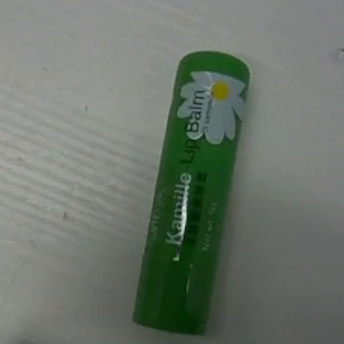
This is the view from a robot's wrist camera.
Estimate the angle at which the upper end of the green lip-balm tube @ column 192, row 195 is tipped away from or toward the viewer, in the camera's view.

2° away

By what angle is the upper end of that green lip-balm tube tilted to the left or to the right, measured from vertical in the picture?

10° right

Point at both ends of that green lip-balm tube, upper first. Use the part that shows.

column 216, row 52 and column 169, row 331

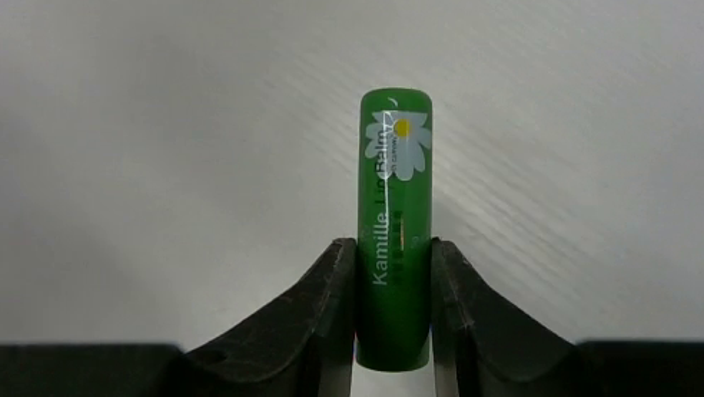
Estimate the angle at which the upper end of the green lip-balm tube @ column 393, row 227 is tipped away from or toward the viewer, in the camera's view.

4° toward

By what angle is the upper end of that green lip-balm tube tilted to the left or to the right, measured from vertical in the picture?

1° right

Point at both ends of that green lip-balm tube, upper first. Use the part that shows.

column 395, row 88 and column 391, row 371

